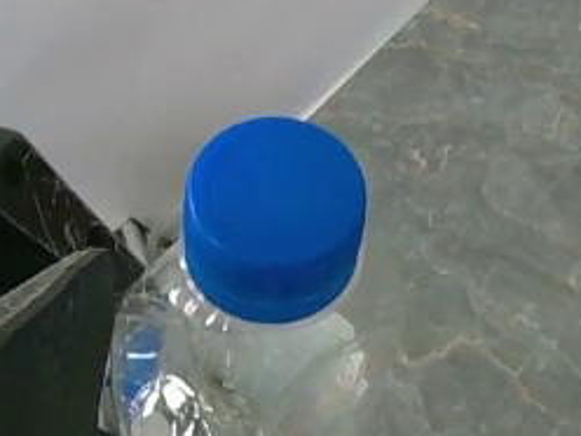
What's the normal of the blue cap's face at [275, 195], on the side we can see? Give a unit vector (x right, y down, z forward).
(0.02, -0.39, -0.92)
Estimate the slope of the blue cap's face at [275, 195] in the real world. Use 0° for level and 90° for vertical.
41°
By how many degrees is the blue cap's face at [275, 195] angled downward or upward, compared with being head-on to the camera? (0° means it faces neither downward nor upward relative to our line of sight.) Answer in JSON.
{"direction": "up", "degrees": 25}
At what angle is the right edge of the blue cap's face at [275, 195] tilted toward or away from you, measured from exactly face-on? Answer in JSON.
{"direction": "away", "degrees": 1}
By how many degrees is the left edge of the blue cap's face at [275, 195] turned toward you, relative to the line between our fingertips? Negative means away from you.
7
